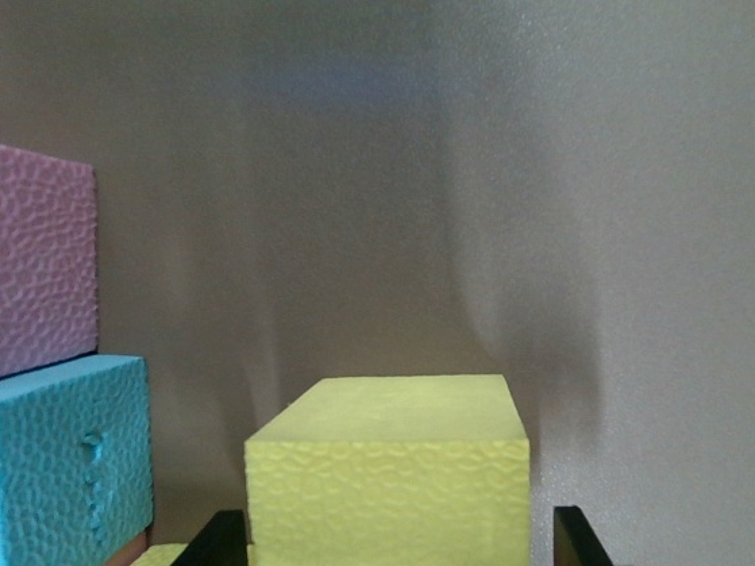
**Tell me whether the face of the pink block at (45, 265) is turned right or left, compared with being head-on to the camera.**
right

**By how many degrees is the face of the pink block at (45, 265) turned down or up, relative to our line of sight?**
2° down

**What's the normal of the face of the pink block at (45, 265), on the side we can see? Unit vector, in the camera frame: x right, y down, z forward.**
(0.99, 0.05, -0.11)

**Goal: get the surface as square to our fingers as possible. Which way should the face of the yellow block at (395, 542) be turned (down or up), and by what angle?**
0°

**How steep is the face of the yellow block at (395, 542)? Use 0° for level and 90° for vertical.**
0°

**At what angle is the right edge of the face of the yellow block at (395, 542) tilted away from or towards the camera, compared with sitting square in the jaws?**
3° towards the camera

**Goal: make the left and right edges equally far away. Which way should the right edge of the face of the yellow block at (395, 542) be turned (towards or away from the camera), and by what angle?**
turn it 7° away from the camera

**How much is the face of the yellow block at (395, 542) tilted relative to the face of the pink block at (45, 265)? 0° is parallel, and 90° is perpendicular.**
88°

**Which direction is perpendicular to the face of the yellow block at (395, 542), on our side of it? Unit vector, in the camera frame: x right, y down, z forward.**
(-0.14, 0.04, -0.99)

